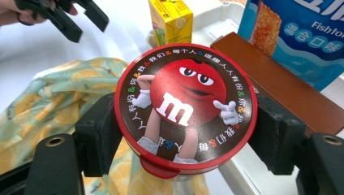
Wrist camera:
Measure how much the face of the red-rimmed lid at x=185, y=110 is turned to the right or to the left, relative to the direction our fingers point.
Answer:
0 degrees.
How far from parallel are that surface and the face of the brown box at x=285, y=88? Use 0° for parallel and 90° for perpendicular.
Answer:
7 degrees.
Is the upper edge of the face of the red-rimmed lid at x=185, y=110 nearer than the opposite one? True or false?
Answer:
False.
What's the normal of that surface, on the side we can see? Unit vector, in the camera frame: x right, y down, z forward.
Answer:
[0.02, -0.45, -0.89]
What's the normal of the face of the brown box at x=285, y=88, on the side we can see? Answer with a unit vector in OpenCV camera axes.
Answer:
[-0.09, -0.50, -0.86]
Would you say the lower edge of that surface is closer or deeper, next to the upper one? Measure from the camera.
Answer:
Closer.
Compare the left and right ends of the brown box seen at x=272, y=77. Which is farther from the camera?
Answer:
The left end.
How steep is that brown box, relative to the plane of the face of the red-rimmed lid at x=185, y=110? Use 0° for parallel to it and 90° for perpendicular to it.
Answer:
6 degrees.
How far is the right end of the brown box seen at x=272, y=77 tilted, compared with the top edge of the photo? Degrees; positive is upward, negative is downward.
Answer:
-38
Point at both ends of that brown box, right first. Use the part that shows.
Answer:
x=341, y=130 and x=218, y=35
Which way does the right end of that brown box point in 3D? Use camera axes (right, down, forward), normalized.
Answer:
[0.56, 0.69, -0.46]
